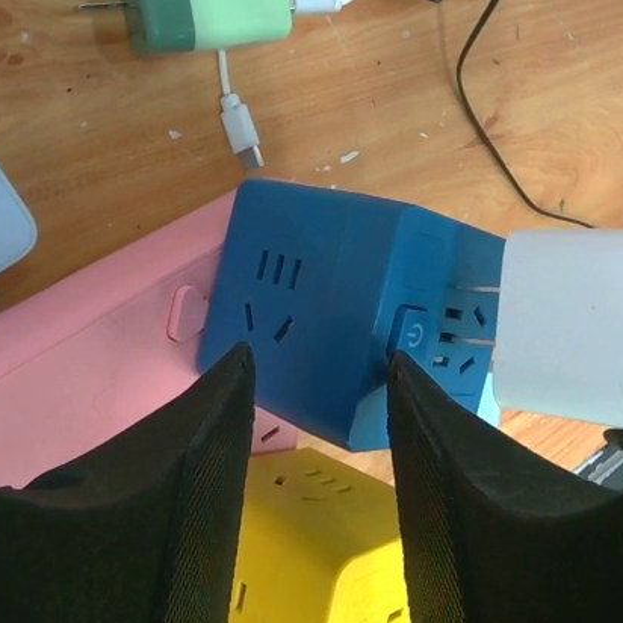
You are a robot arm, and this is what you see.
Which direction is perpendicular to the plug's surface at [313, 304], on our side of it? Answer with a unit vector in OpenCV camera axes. [-0.66, -0.07, -0.75]
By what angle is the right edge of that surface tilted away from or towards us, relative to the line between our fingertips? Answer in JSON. {"direction": "towards", "degrees": 40}
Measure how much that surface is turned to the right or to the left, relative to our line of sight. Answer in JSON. {"direction": "left", "degrees": 41}
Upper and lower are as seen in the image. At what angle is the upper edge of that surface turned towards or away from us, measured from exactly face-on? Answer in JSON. {"direction": "away", "degrees": 6}
